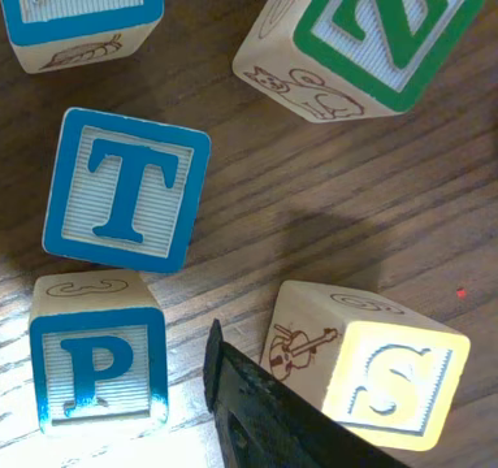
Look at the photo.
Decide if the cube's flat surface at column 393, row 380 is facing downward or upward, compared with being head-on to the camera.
downward

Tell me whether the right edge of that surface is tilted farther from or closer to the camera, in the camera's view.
farther from the camera

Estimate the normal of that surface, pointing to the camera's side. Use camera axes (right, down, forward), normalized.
x=0.39, y=0.19, z=-0.90

